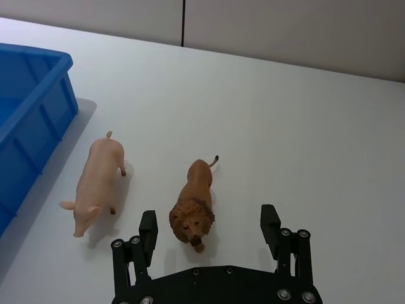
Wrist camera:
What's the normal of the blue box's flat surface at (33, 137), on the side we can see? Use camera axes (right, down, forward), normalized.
(0.98, 0.18, 0.12)
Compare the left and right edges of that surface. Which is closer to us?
the left edge
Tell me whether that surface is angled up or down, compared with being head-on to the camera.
down
